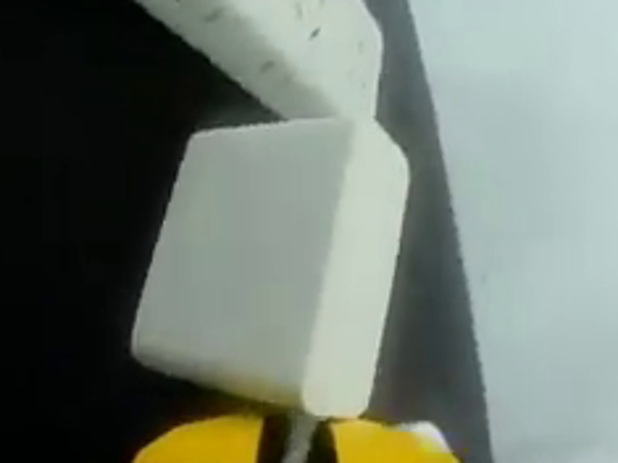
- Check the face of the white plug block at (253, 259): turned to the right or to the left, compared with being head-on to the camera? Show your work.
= Normal (right, down, forward): (-0.39, -0.35, -0.85)
Result: left
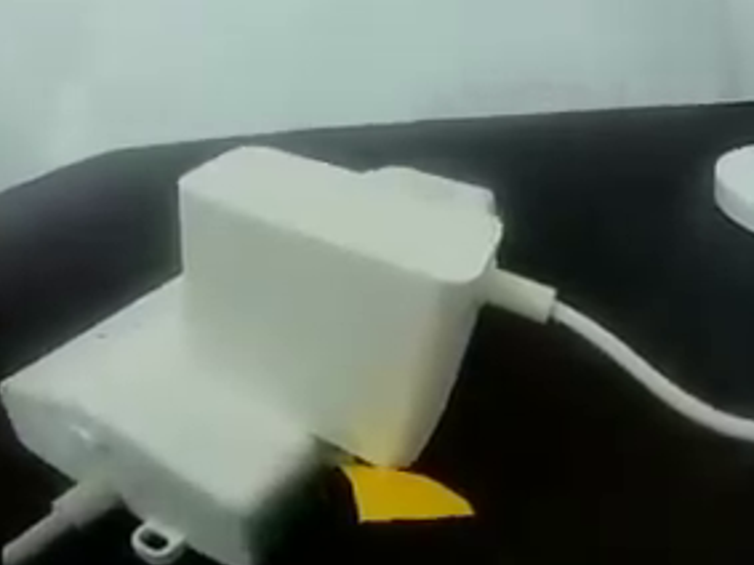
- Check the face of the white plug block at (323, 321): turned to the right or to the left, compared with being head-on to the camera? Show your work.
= Normal (right, down, forward): (-0.40, 0.45, -0.80)
Result: left
